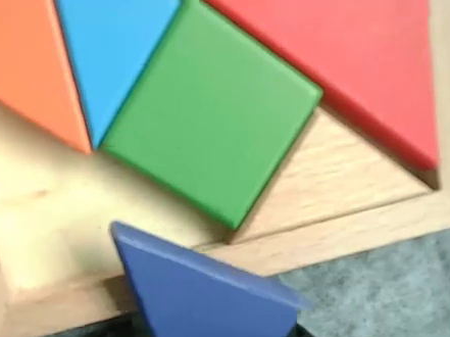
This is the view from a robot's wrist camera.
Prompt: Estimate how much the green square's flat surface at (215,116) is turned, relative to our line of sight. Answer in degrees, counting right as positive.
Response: 13

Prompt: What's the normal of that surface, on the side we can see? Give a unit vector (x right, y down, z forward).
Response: [0.25, 0.08, -0.97]

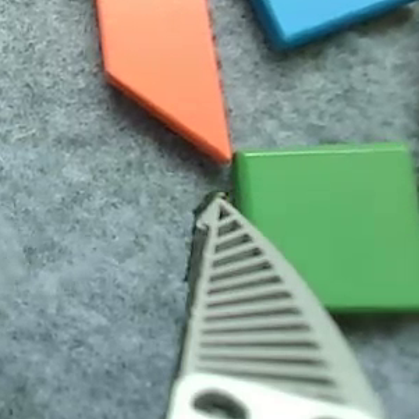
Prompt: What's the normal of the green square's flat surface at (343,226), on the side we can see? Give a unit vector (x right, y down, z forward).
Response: [0.16, -0.08, -0.98]

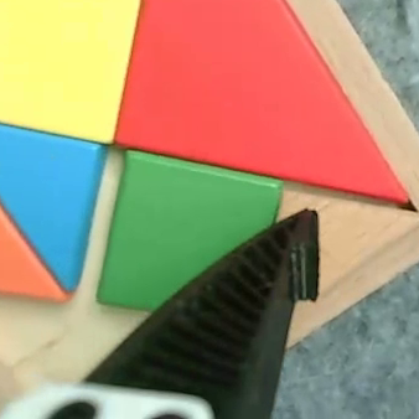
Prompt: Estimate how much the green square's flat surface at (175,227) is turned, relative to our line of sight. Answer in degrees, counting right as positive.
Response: -10

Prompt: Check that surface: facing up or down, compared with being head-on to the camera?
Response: down

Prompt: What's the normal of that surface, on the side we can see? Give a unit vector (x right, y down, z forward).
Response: [-0.11, 0.22, -0.97]

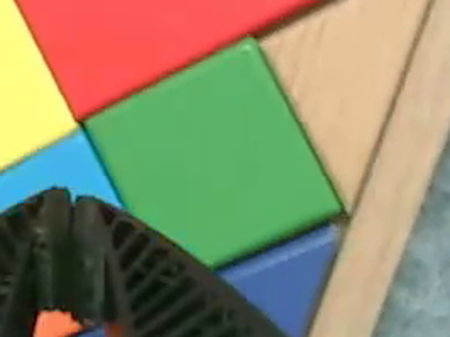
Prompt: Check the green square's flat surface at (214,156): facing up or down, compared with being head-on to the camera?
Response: down

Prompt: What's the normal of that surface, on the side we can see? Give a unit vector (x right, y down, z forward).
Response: [-0.12, 0.17, -0.98]

